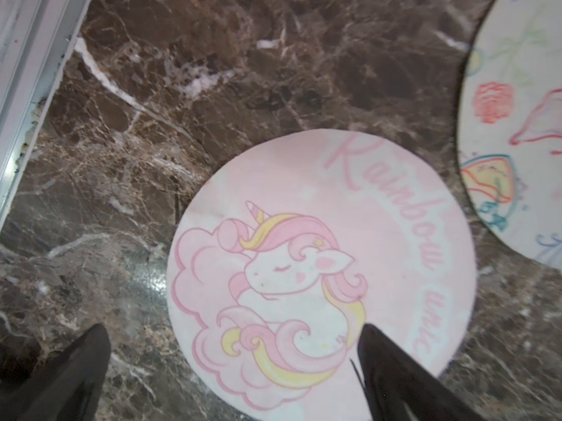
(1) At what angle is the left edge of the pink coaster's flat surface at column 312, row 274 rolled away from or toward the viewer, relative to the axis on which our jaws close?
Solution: 2° away.
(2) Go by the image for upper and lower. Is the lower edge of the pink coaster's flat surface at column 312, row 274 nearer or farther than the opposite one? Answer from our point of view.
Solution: Farther.
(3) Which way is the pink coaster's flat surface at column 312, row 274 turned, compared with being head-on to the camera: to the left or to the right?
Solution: Right.
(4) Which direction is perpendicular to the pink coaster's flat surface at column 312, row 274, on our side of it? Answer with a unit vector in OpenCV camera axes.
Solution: [0.15, 0.26, -0.95]
